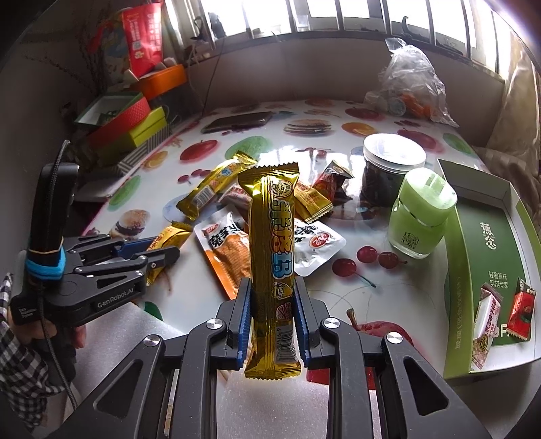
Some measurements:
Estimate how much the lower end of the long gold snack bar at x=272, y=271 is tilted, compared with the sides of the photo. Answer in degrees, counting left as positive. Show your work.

Ends: lower x=271, y=379; upper x=272, y=163
Result: 0

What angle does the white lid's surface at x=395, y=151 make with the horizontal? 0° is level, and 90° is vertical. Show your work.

Normal (right, down, forward): [-0.20, -0.66, -0.72]
Up: [-0.18, -0.68, -0.71]
Result: 2 deg

